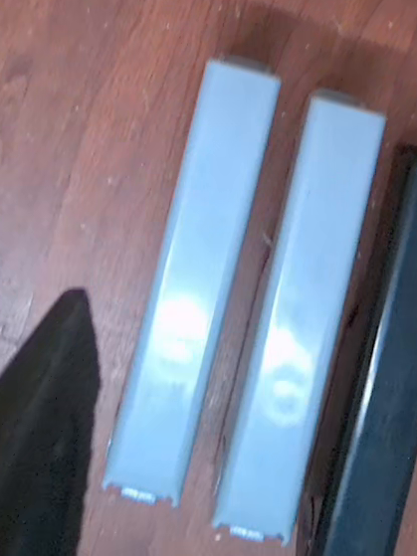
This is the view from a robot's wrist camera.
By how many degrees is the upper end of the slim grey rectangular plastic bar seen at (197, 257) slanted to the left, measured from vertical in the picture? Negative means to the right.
-12

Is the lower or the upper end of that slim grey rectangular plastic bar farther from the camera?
the lower end

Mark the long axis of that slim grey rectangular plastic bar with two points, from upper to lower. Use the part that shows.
(240, 62) and (144, 502)

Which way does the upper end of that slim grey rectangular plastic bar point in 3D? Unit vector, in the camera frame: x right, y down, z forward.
x=0.21, y=-0.92, z=-0.32

